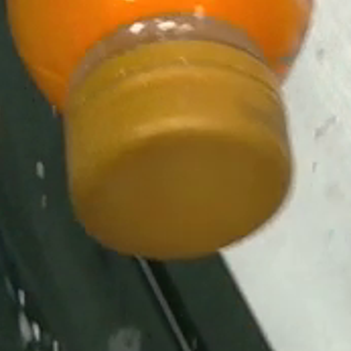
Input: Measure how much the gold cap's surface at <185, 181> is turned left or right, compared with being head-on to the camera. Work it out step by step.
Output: Normal (right, down, forward): (0.09, 0.66, -0.75)
Result: Right by 8°.
